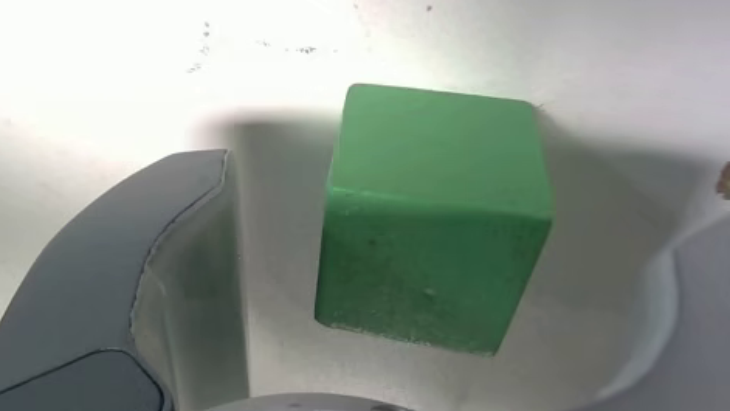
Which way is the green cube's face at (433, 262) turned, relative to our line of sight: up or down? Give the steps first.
Normal (right, down, forward): (0.00, 0.50, -0.87)
Result: Down.
